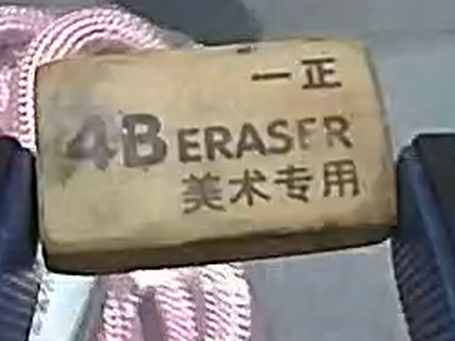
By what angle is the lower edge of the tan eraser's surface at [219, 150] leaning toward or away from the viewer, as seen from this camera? toward by 21°
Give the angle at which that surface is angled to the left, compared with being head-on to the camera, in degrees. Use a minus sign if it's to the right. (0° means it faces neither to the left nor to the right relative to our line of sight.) -4
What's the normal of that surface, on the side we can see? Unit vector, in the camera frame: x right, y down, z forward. (0.06, -0.35, -0.94)
